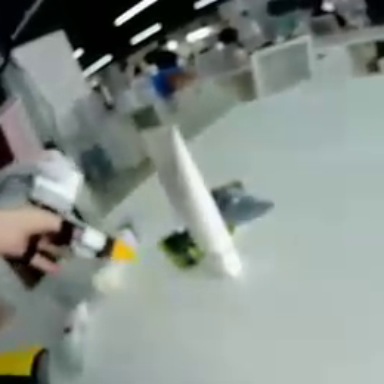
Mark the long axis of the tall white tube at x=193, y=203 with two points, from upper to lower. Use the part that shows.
x=153, y=127 and x=235, y=277
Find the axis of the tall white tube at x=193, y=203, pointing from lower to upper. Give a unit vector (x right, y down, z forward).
x=-0.45, y=-0.83, z=-0.33
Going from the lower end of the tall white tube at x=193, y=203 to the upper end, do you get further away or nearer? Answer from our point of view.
Nearer.
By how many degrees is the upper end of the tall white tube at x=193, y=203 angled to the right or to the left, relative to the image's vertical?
To the left by 29°.
